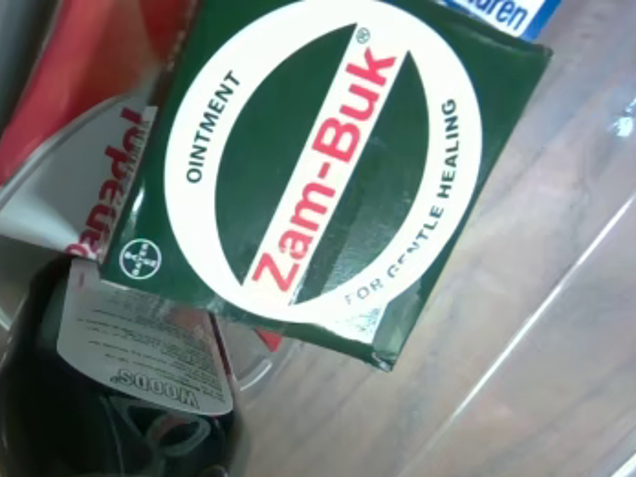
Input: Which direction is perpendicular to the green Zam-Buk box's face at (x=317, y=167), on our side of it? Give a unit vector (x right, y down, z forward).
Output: (0.30, 0.27, -0.92)
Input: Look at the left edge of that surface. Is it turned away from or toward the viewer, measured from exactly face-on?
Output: Toward
